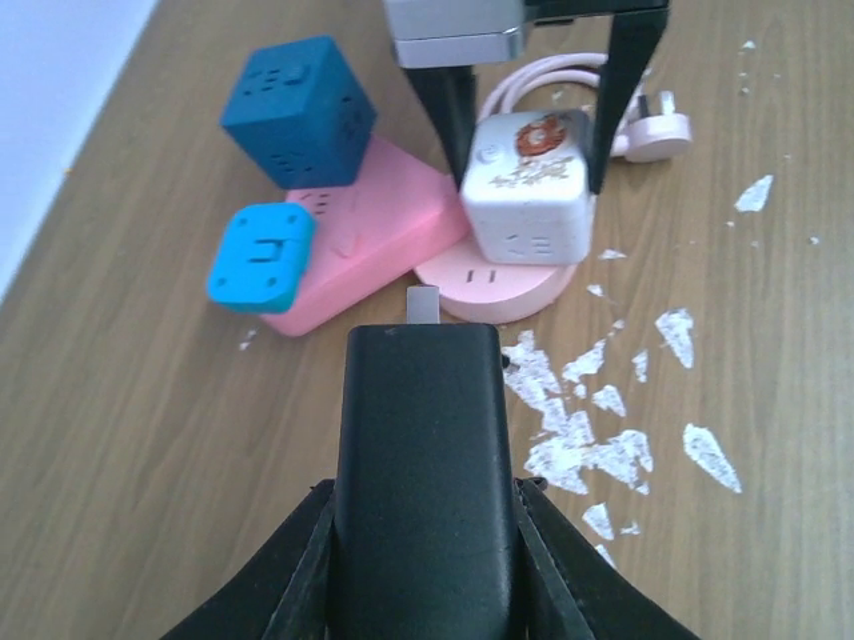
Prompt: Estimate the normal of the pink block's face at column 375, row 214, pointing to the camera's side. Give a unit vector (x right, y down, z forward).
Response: x=-0.35, y=-0.42, z=-0.84

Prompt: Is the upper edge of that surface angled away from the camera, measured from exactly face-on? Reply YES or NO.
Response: YES

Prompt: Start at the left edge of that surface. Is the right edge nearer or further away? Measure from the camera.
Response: Nearer

